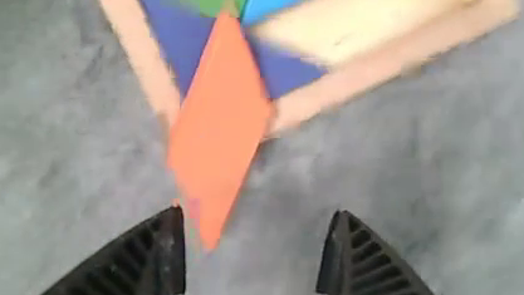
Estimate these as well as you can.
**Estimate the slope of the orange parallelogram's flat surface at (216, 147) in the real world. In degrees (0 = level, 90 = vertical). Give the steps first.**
Normal (right, down, forward): (0.17, 0.29, -0.94)
Up: (0.20, 0.24, -0.95)
Result: 4 degrees

